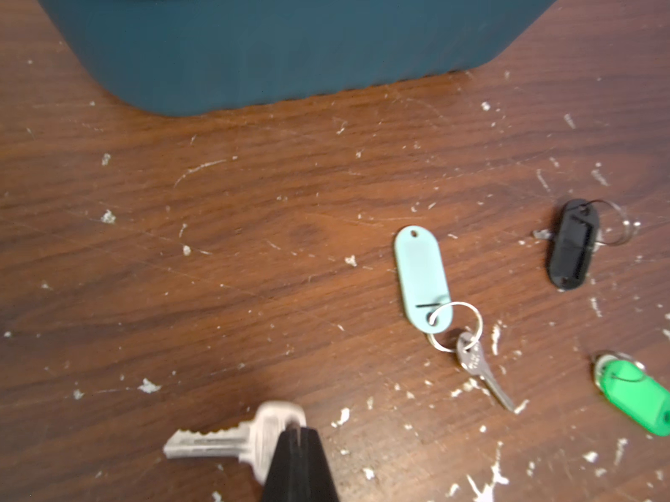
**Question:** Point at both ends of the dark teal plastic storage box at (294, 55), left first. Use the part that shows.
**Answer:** (69, 74) and (540, 34)

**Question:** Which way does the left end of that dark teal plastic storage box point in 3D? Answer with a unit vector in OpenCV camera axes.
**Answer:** [-0.87, 0.24, -0.43]

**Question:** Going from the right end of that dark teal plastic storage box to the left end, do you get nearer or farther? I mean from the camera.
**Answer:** nearer

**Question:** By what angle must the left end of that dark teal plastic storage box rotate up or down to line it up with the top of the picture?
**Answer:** turn it up by 5 degrees

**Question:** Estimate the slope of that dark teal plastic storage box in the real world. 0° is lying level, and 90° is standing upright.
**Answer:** 2 degrees

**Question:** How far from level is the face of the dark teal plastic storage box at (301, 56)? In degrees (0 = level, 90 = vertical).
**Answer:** 83 degrees

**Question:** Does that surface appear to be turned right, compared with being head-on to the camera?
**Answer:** yep

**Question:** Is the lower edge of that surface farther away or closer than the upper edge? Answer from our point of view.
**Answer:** farther away

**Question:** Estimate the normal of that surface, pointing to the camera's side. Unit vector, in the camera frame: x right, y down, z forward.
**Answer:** [0.28, 0.96, -0.02]

